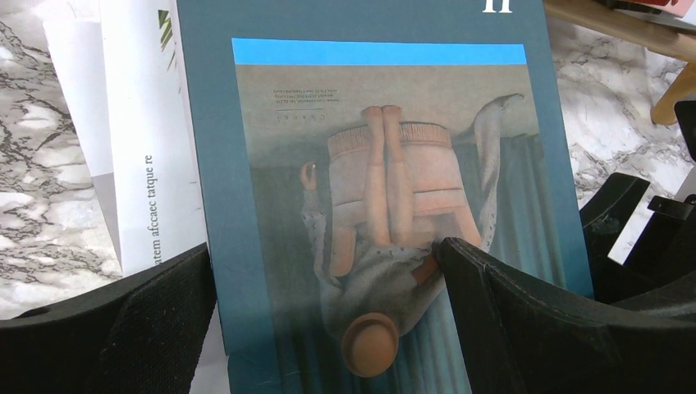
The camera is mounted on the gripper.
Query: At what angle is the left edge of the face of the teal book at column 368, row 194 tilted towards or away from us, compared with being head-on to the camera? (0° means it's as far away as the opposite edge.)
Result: Towards by 21°
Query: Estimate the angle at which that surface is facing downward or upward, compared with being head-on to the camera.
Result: Up by 8°
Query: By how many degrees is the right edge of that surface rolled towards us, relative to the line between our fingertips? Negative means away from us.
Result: -18
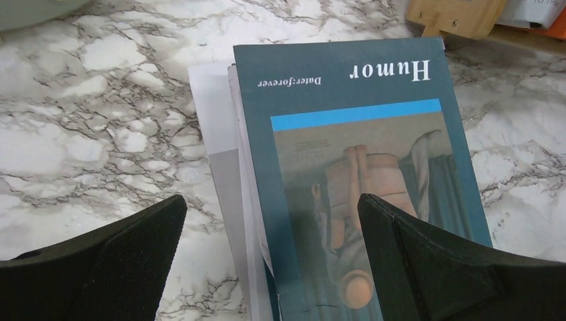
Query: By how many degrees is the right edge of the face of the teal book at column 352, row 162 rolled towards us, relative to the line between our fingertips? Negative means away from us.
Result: -13
